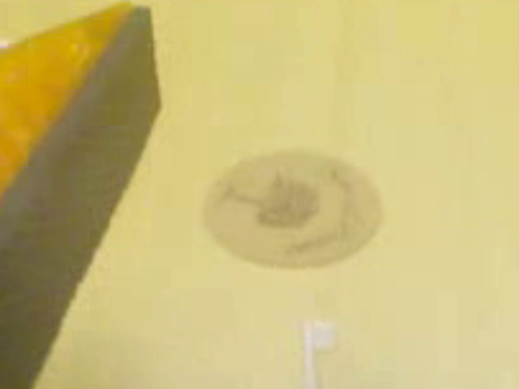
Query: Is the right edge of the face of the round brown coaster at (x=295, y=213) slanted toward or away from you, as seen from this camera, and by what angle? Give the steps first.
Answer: Normal (right, down, forward): (-0.10, -0.49, -0.86)
Result: Toward by 5°.
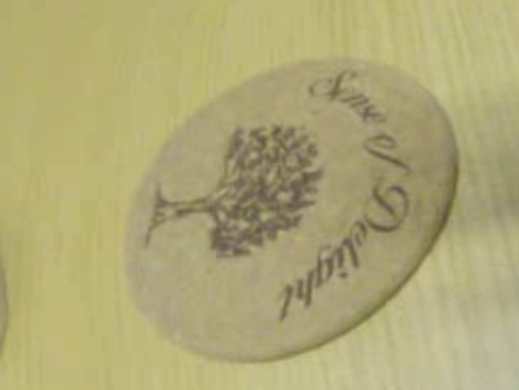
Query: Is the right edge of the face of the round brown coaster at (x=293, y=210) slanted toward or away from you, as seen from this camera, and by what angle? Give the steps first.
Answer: Normal (right, down, forward): (-0.43, -0.48, -0.76)
Result: Toward by 26°.
